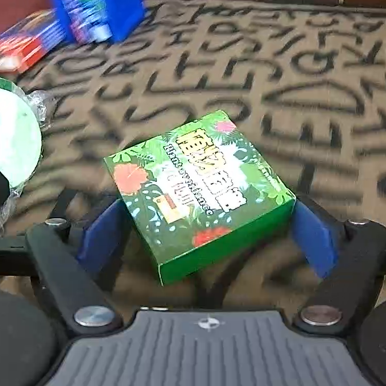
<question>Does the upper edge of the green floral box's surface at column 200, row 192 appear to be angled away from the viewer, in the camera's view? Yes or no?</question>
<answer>yes</answer>
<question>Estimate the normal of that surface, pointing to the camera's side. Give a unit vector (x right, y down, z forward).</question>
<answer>[-0.07, -0.55, -0.83]</answer>
